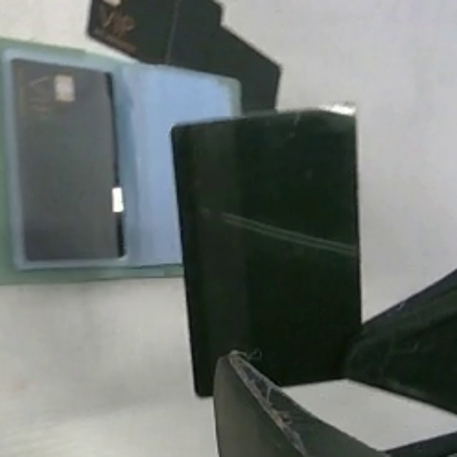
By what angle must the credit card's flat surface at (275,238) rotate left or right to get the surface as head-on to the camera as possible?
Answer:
turn it 17 degrees left
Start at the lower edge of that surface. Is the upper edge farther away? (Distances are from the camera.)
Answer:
no
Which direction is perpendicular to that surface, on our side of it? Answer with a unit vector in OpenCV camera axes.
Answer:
[0.23, 0.18, -0.96]
